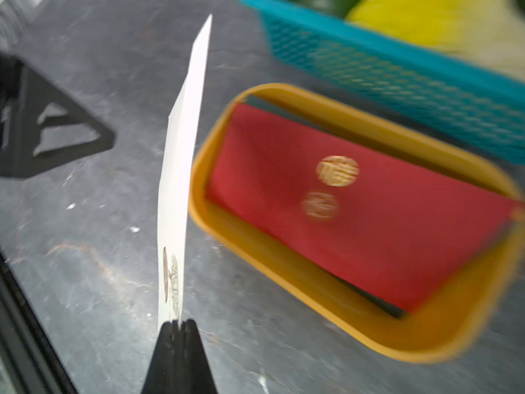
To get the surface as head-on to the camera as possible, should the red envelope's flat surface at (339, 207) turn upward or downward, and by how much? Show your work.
Normal (right, down, forward): (-0.27, 0.27, -0.93)
Result: turn it upward by 17°

